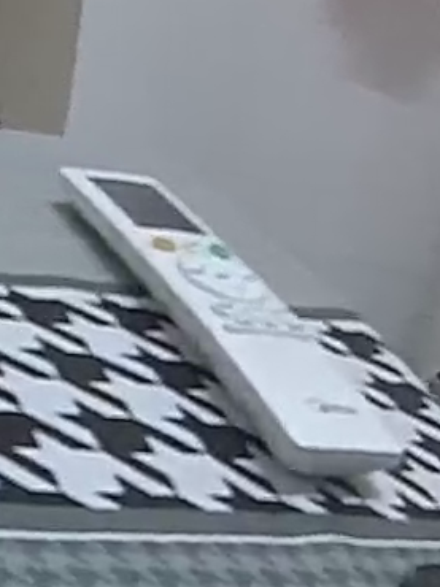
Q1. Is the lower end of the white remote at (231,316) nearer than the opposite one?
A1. yes

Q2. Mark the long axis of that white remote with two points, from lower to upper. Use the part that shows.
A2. (376,485) and (70,162)

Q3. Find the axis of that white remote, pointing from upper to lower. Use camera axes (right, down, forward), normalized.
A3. [0.53, 0.49, -0.69]

